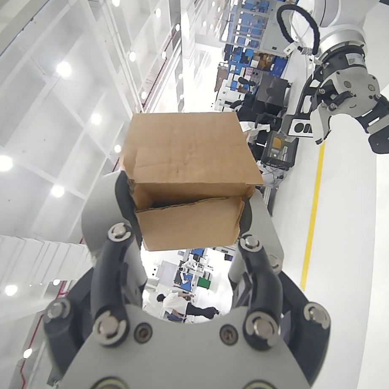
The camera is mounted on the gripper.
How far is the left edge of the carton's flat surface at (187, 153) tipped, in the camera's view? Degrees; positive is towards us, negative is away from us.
2
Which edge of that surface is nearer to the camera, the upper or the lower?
lower
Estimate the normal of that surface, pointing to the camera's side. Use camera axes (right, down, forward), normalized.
x=0.05, y=-0.65, z=-0.76
